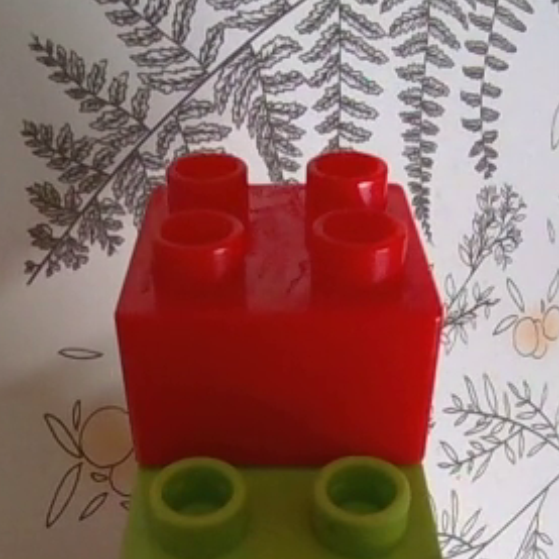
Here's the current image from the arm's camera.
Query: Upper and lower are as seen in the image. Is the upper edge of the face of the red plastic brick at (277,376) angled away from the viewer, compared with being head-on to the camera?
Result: No.
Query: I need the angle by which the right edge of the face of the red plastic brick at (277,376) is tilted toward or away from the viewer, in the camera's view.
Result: 0°.
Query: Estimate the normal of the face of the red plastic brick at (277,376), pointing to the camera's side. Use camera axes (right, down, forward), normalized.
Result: x=0.00, y=0.47, z=-0.88
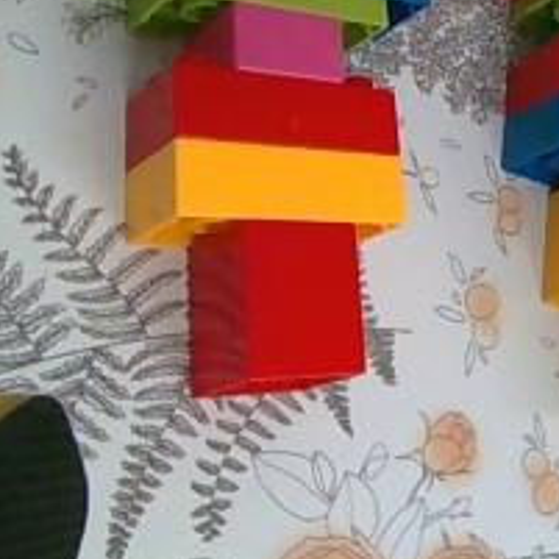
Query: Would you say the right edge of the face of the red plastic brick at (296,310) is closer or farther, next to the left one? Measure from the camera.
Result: Farther.
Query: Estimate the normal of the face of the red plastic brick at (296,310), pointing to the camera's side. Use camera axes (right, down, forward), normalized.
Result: x=0.43, y=-0.16, z=-0.89
